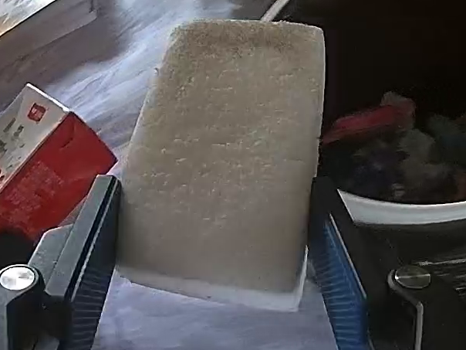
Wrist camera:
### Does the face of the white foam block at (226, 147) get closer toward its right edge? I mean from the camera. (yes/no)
yes

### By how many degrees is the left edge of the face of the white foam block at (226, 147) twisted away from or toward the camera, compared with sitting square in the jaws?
away by 13 deg

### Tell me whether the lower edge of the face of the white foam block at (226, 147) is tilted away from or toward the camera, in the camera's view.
toward

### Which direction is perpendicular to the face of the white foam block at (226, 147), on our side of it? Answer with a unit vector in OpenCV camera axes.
(-0.17, -0.43, -0.89)

